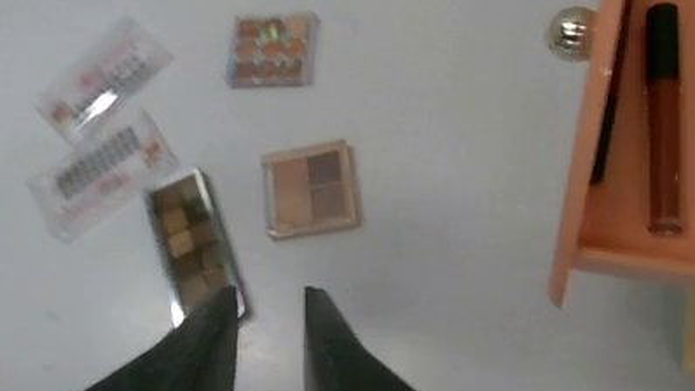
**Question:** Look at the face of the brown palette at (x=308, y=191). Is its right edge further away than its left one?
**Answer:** no

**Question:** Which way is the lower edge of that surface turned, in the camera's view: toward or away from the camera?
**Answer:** toward the camera

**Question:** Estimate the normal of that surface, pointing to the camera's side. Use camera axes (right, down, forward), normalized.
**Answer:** [-0.19, -0.37, -0.91]

